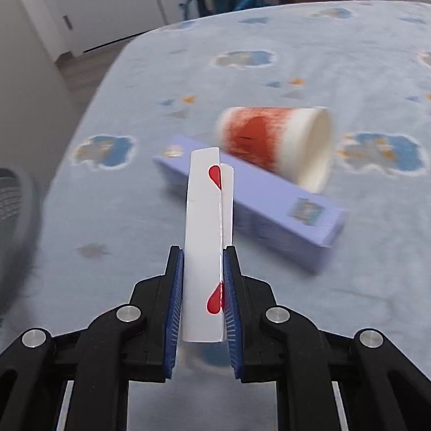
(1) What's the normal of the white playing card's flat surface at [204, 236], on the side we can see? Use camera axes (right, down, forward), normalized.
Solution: (-0.17, -0.38, -0.91)
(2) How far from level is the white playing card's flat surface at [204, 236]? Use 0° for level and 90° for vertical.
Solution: 11 degrees
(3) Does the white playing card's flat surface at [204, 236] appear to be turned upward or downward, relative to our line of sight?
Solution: Up
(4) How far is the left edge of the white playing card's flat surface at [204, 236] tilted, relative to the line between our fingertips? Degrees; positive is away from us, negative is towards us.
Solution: 12
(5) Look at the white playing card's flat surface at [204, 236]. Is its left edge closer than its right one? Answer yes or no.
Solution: No
